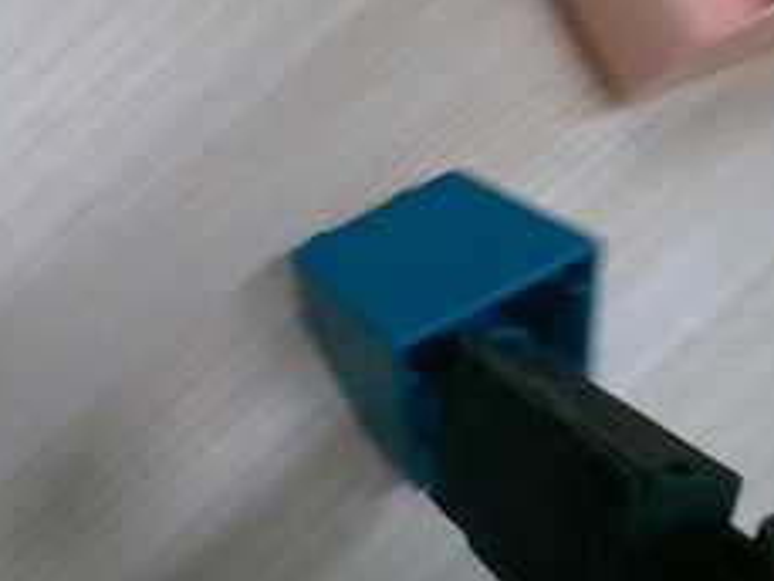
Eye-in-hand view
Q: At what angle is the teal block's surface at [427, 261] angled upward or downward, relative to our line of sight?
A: upward by 52°
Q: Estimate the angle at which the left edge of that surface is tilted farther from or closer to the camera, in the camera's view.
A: farther from the camera by 11°
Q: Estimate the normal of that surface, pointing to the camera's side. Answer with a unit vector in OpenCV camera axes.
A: x=-0.14, y=-0.76, z=-0.64
